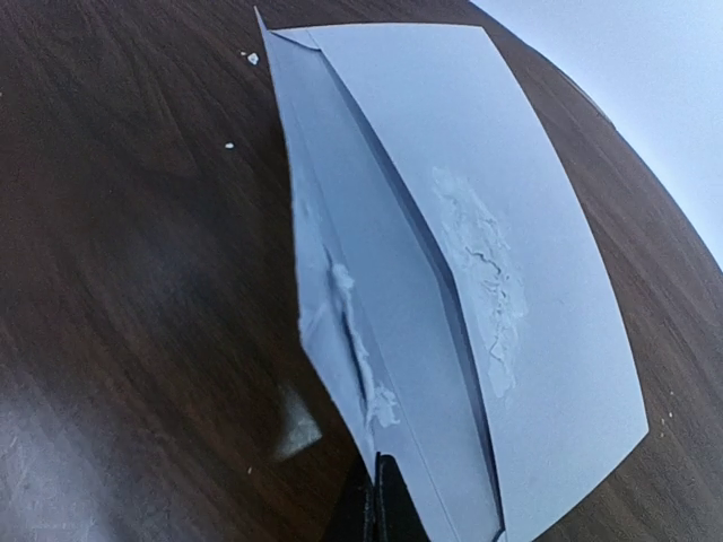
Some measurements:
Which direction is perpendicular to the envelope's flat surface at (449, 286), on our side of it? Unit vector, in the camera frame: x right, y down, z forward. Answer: (0.23, -0.32, -0.92)
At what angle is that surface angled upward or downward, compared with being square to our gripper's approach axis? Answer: 43° up
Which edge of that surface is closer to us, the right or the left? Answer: left
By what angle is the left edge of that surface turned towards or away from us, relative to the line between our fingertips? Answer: 15° towards
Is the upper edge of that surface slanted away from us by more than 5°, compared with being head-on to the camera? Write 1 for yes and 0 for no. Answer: 1
